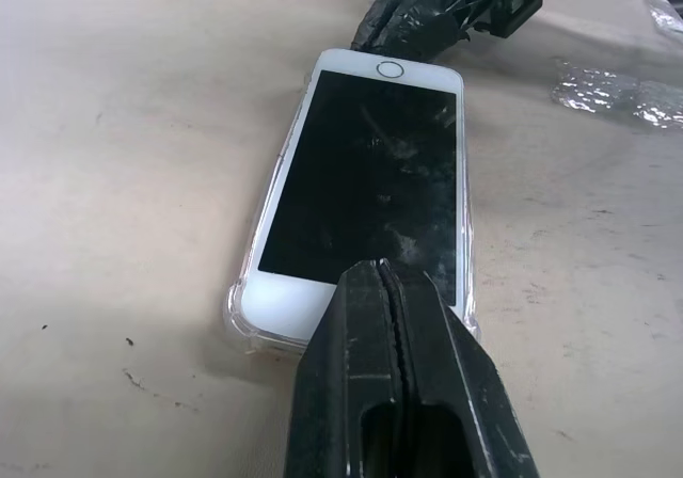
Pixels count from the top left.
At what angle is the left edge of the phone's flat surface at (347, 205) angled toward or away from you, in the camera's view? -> Toward by 11 degrees.
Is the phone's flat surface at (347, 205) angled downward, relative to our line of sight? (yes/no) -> No.
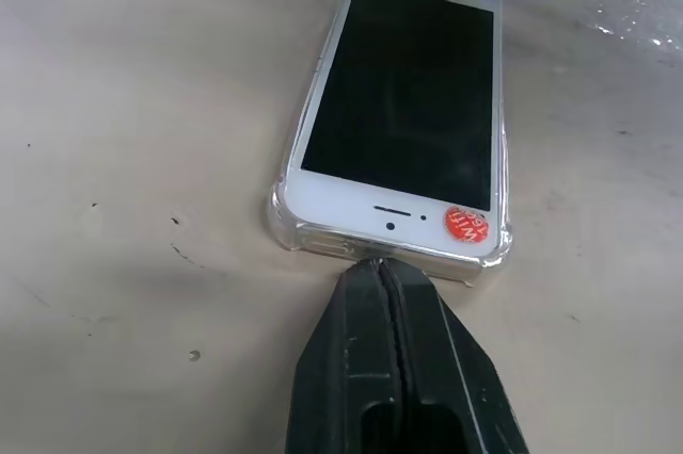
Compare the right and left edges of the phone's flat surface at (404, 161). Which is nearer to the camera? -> Left.
